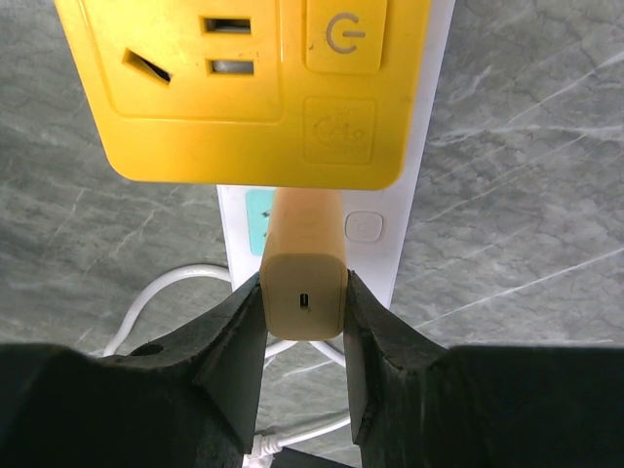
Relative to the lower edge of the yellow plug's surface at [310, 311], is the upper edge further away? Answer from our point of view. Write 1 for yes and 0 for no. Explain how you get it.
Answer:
Normal (right, down, forward): [0.00, 0.59, -0.81]
Result: 0
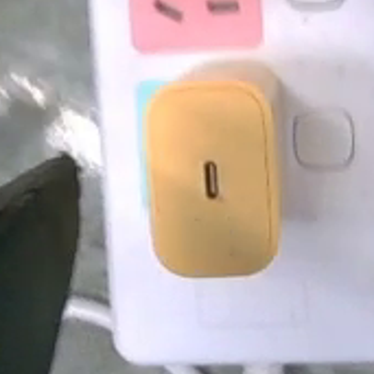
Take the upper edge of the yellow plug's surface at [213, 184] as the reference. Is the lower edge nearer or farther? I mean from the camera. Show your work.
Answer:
Normal (right, down, forward): [-0.19, 0.22, -0.96]
Result: Farther.
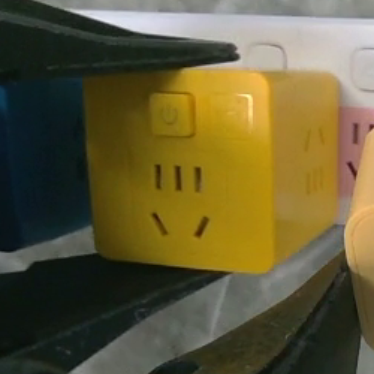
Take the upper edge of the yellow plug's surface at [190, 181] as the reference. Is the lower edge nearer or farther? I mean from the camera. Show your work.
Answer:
Normal (right, down, forward): [-0.51, 0.20, -0.84]
Result: Farther.
